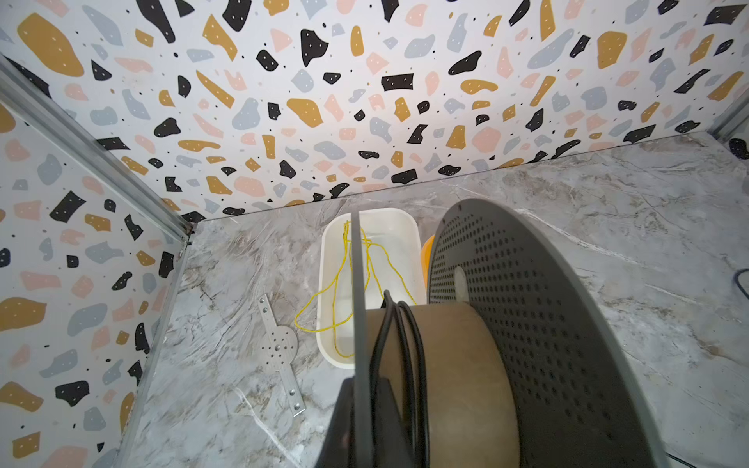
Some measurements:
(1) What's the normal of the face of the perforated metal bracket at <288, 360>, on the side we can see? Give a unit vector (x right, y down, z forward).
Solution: x=-0.10, y=-0.55, z=-0.83
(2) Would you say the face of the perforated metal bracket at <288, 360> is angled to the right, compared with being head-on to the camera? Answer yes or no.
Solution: no
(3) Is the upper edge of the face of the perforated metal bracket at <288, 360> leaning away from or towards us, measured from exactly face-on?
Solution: away from us
